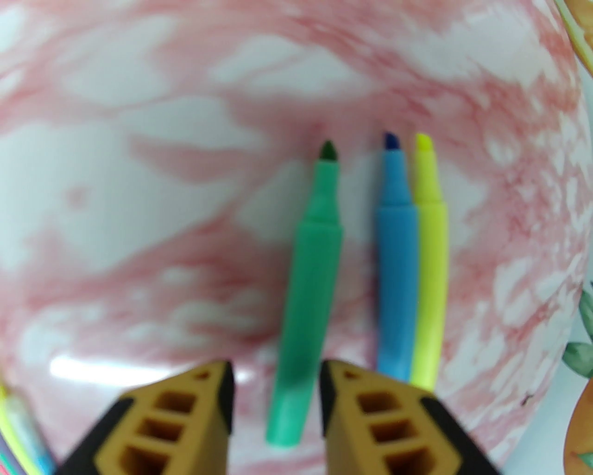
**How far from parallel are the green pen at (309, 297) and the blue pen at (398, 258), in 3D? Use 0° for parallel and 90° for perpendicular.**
12°

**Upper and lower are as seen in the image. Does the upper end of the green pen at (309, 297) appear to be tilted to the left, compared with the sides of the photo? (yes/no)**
no

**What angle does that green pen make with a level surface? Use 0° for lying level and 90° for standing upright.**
3°

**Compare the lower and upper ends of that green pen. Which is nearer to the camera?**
upper

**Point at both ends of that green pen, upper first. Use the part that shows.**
(329, 141) and (282, 446)

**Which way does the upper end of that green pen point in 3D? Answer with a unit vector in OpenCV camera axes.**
(0.13, -0.99, -0.07)

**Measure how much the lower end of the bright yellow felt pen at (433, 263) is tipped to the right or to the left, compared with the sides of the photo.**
right by 1°

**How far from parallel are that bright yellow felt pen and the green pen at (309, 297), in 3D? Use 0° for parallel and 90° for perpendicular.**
14°

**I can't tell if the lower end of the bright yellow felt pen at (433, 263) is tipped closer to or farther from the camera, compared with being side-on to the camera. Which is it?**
farther

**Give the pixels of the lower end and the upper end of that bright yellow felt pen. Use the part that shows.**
(424, 390) and (422, 133)

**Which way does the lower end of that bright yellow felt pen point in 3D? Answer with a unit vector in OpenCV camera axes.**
(0.10, 0.99, 0.12)

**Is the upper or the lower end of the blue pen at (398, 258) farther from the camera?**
lower

